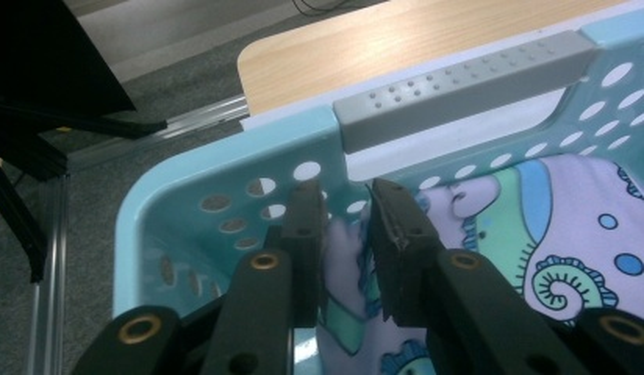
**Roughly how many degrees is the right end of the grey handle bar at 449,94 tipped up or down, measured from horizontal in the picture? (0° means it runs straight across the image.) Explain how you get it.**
Ends: right 601,47; left 338,129
Result: Up by 17°

